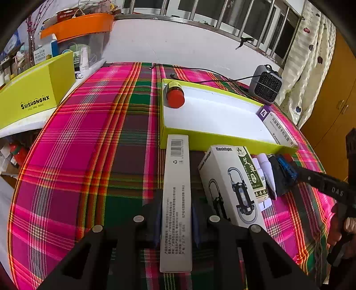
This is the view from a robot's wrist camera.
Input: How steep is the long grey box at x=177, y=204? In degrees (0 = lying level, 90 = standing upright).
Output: 0 degrees
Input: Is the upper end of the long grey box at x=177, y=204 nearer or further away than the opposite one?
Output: further away
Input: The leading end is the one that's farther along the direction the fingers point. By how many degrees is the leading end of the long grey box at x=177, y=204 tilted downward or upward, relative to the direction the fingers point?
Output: up by 37 degrees
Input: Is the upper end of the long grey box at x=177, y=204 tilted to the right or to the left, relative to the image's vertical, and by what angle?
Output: right by 1 degree
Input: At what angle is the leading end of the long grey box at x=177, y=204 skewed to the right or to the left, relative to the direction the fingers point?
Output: right by 2 degrees
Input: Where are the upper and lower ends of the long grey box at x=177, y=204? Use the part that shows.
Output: x=178, y=134 and x=176, y=273
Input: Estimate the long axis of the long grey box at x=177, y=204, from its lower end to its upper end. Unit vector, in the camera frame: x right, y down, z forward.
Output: x=0.01, y=-0.73, z=0.68
